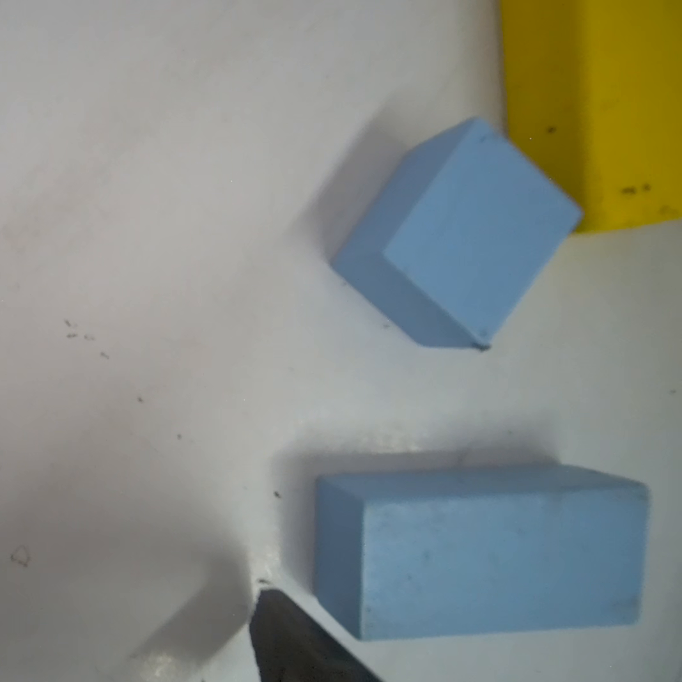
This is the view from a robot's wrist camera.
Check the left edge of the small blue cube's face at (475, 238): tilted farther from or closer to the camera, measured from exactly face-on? closer to the camera
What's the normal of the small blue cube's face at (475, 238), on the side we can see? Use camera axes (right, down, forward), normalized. x=0.58, y=0.02, z=-0.81
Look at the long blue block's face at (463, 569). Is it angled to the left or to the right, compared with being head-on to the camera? to the right
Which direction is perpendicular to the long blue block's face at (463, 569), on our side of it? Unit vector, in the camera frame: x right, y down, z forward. x=0.57, y=0.02, z=-0.82
